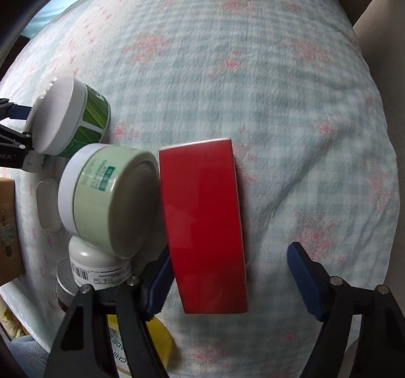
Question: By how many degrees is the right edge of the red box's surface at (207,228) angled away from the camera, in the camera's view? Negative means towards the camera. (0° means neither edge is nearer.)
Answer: -7

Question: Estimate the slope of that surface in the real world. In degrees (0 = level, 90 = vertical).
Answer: 2 degrees

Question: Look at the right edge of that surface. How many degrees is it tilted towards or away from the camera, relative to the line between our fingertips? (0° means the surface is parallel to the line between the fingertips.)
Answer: Away from the camera by 1 degree

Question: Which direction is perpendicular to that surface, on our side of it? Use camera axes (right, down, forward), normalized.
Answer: x=-0.16, y=0.01, z=-0.99

